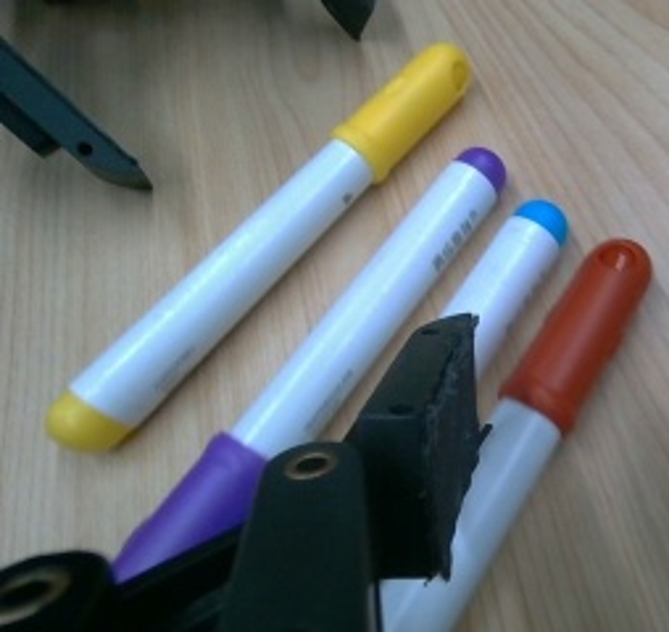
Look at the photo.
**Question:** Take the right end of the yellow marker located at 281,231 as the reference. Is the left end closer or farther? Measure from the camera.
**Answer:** Closer

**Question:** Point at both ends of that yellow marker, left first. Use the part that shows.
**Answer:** 67,445 and 462,52

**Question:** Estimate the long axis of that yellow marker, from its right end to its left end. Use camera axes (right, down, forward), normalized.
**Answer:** [-0.64, 0.76, -0.14]

